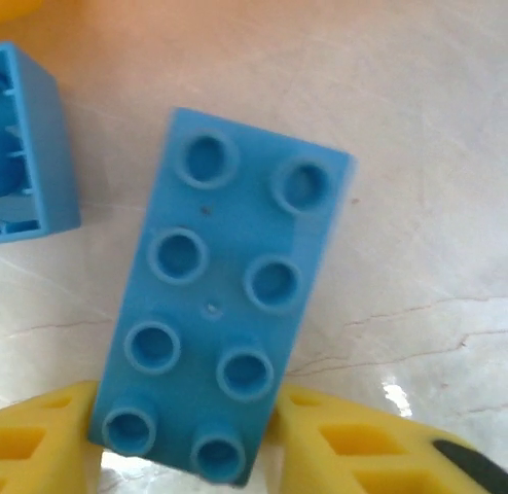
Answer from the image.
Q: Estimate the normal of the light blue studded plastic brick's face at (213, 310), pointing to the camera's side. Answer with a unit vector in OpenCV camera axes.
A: x=0.10, y=0.17, z=-0.98
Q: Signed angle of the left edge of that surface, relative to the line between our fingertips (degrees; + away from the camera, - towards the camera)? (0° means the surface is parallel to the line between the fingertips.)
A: 5
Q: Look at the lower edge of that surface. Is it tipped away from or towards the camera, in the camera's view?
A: away
